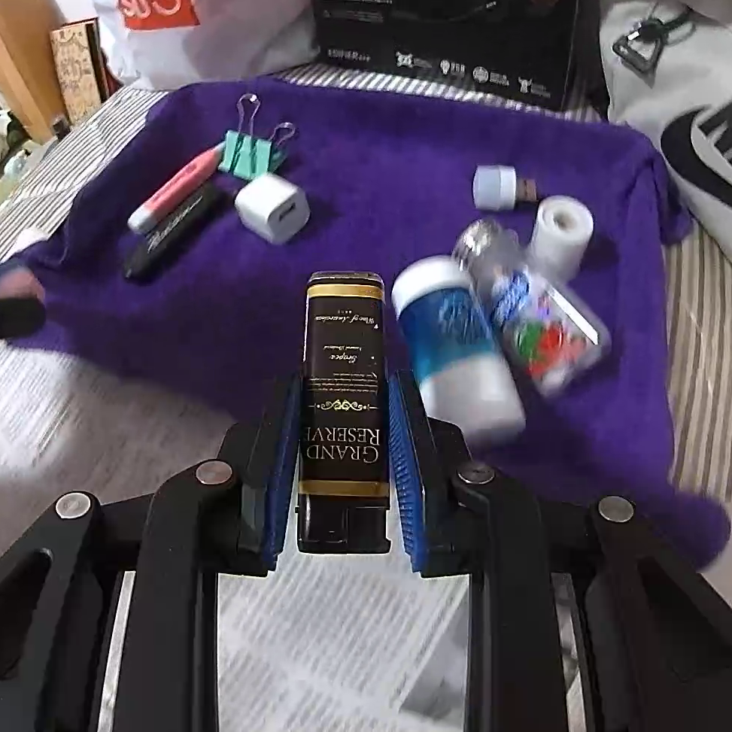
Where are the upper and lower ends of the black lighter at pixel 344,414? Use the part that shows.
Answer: 344,272 and 343,554
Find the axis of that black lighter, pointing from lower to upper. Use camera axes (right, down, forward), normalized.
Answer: [-0.01, -0.97, 0.25]
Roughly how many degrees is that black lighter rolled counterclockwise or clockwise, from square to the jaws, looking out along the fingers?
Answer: 0 degrees.
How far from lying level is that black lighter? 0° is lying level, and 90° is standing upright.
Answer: 11 degrees.
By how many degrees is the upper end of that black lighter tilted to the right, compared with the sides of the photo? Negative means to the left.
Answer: 0
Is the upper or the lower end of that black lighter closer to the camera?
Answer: Lower.
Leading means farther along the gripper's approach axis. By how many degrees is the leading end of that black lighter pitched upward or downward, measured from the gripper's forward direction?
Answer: Up by 48 degrees.
